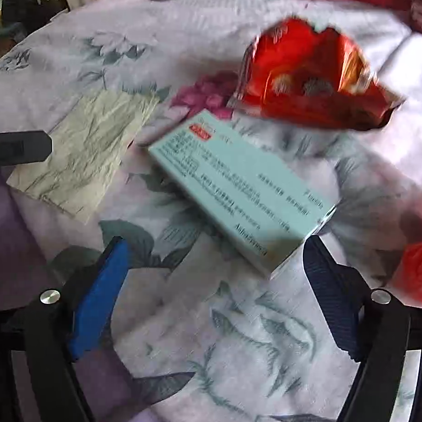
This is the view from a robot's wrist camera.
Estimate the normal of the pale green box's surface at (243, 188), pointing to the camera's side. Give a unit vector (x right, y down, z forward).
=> (-0.19, -0.42, -0.89)
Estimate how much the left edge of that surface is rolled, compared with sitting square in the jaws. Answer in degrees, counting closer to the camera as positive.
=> -10
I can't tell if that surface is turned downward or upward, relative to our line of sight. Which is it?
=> Upward
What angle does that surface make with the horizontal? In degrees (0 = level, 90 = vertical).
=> 4 deg
